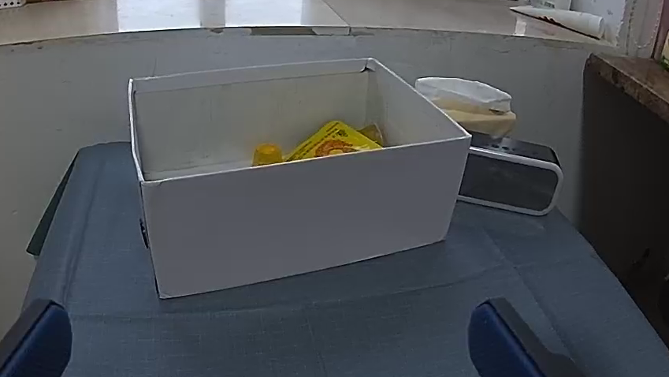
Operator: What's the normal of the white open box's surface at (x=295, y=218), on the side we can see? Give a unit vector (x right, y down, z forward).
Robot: x=0.39, y=0.54, z=-0.74
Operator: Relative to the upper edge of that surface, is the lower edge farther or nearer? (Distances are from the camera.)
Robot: Farther
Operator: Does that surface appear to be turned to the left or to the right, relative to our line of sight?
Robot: To the right
